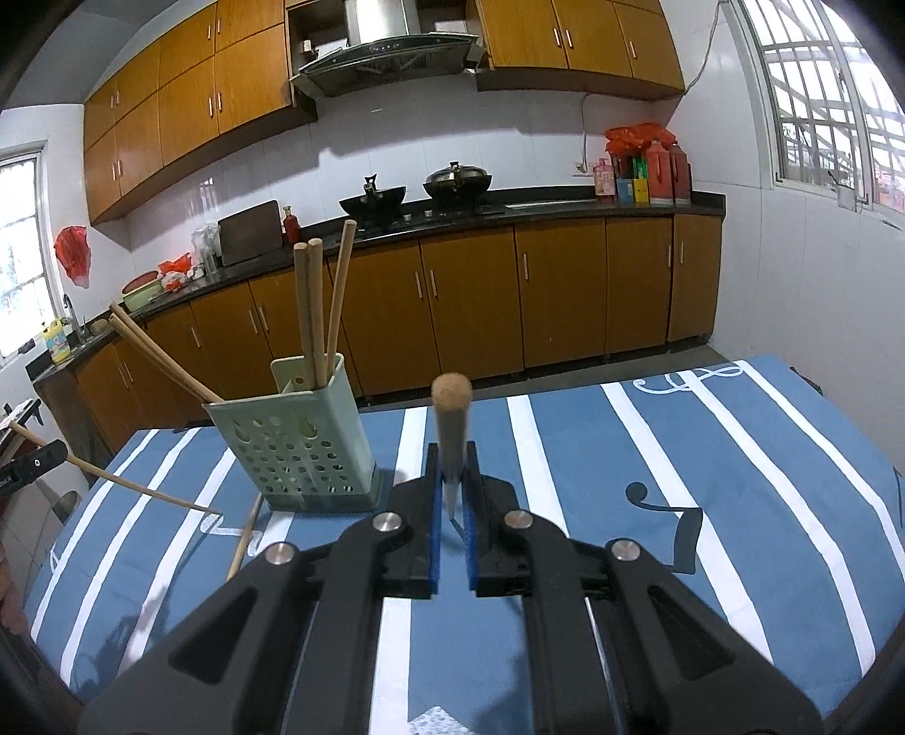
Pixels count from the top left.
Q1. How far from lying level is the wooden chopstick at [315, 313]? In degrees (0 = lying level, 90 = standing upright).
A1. 62 degrees

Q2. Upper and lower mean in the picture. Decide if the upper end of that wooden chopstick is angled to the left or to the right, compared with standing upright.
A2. right

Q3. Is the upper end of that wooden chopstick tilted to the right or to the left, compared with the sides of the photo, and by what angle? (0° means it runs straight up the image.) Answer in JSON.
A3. {"direction": "left", "degrees": 3}

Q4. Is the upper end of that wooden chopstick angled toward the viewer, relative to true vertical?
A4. yes

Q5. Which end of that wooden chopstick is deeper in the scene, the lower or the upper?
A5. the lower end

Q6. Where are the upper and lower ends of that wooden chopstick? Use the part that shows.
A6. [314, 238] and [322, 388]

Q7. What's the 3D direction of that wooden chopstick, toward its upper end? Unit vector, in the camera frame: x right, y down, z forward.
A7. [0.22, -0.65, -0.73]

